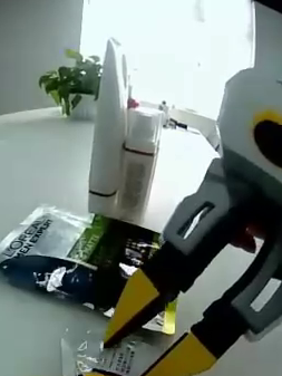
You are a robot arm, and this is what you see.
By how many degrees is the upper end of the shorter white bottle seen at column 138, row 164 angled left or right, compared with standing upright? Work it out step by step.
Ends: upper column 147, row 107; lower column 127, row 220
Axis, lower to upper (right, down, forward): [0.20, -0.93, -0.31]
Up: [0.20, -0.91, -0.36]
Result: 0 degrees.
